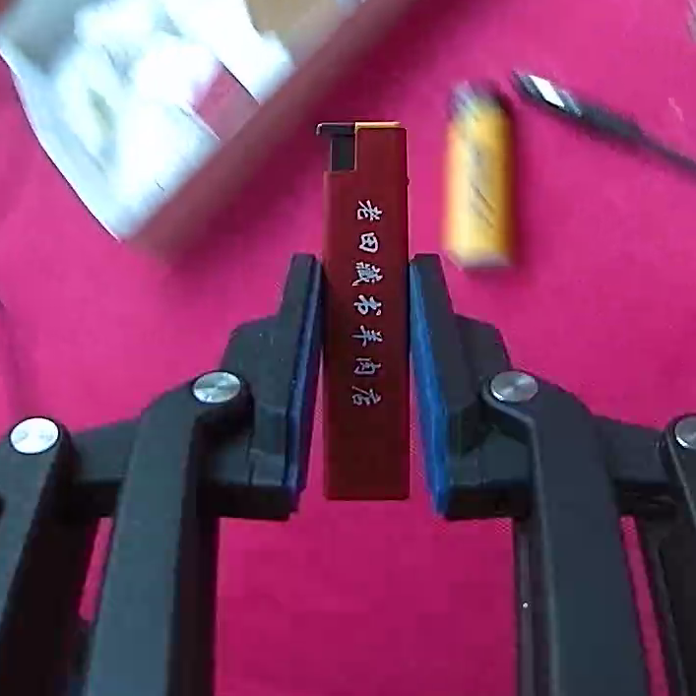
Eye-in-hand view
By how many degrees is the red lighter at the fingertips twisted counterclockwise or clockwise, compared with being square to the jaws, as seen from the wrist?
clockwise by 2°

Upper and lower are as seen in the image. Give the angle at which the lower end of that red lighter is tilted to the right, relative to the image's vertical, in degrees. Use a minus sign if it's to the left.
-1

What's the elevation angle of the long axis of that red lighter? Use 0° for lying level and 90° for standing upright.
9°

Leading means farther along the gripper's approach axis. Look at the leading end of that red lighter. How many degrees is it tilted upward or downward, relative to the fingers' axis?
upward by 53°

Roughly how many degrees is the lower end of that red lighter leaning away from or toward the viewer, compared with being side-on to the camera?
toward the viewer by 4°

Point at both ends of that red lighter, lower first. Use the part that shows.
364,501 and 373,122

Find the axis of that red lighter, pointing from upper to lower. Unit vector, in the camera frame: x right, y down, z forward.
x=-0.03, y=1.00, z=0.00

